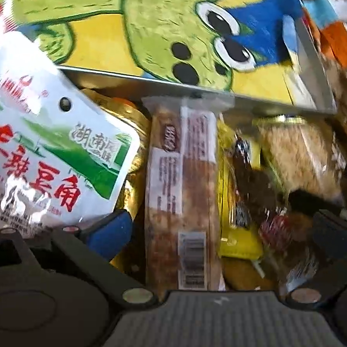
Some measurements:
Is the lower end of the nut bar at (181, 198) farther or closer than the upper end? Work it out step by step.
Ends: lower (181, 293); upper (185, 103)
Axis, upper to lower (right, down, forward): [-0.04, 0.95, -0.30]
Result: Closer.

